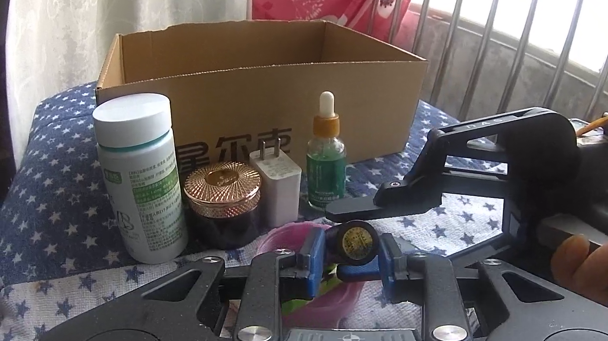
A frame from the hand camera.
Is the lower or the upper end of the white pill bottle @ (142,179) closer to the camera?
The upper end
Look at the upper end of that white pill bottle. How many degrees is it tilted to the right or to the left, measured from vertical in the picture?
9° to the left
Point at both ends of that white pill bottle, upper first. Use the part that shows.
(132,94) and (160,263)
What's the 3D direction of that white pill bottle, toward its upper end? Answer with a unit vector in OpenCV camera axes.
x=0.08, y=-0.88, z=-0.46
